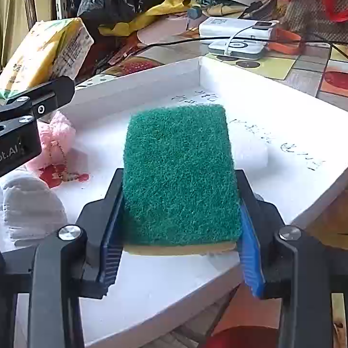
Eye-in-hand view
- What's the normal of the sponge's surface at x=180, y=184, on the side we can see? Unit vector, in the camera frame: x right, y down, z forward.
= [-0.08, -0.40, -0.91]
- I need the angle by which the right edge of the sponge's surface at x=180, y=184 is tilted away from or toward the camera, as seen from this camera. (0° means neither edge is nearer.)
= 4° toward
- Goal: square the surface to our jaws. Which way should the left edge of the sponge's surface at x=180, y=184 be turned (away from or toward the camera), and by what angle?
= turn it 4° toward the camera
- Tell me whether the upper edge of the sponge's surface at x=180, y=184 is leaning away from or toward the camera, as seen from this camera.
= away
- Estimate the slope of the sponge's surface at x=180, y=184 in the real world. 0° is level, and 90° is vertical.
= 24°
